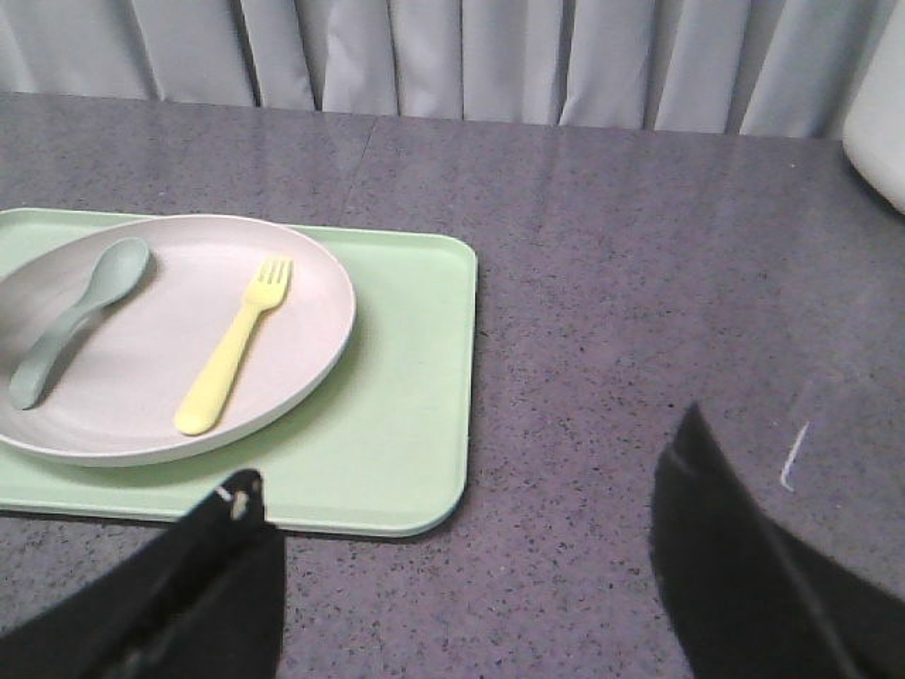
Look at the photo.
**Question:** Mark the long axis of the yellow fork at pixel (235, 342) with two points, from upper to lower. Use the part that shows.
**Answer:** (283, 255) and (185, 433)

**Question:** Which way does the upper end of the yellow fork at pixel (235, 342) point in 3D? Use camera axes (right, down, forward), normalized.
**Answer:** (0.11, -0.64, 0.76)

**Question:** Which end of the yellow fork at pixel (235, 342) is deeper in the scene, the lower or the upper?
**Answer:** the upper end

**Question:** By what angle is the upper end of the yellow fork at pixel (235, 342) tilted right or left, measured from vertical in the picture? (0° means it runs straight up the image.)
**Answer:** right by 29°

